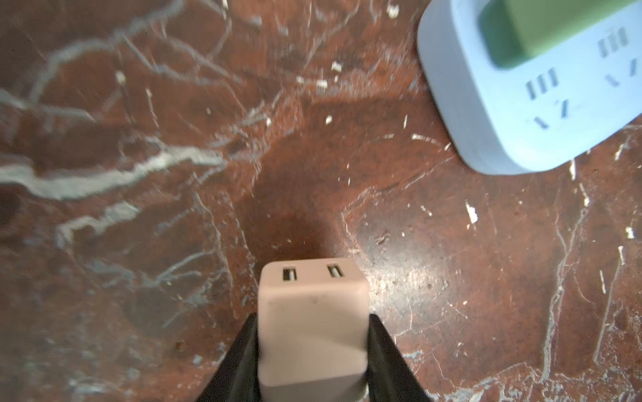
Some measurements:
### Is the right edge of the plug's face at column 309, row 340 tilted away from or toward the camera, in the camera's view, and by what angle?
away from the camera by 6°

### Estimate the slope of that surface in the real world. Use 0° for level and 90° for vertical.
1°

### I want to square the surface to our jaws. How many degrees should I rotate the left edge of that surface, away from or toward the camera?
turn it away from the camera by 7°

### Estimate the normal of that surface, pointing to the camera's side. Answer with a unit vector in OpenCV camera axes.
x=0.13, y=0.04, z=-0.99

